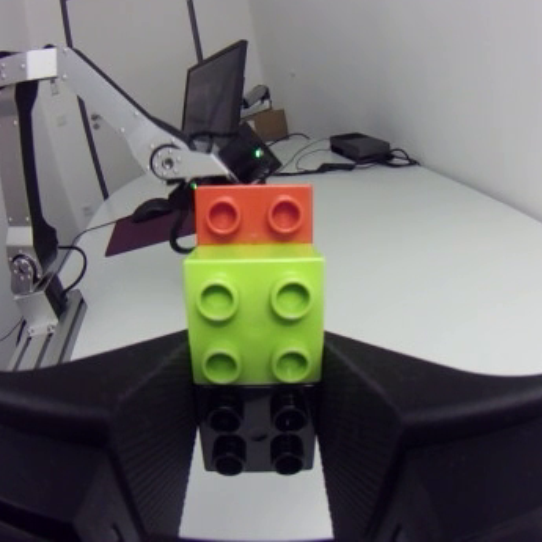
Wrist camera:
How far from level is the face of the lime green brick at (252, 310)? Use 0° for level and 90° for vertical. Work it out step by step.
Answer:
Normal (right, down, forward): x=0.05, y=0.22, z=-0.98
Up: x=-0.15, y=-0.85, z=-0.51
Result: 72 deg
